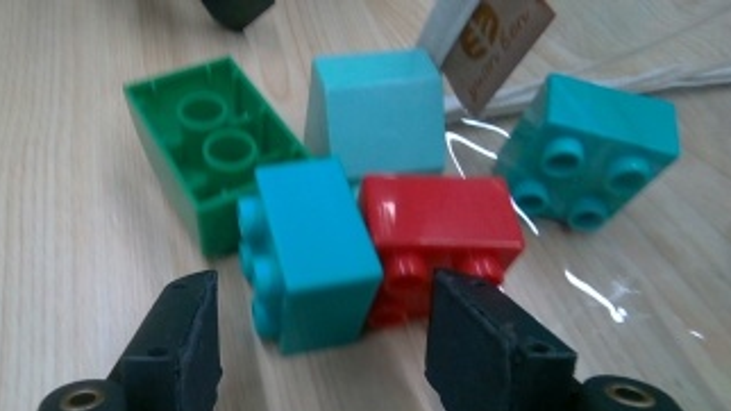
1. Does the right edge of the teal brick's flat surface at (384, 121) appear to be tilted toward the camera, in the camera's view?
no
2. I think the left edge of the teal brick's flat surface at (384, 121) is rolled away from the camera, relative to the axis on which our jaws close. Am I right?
no
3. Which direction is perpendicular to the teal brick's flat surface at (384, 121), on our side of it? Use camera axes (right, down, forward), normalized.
[0.34, 0.02, -0.94]
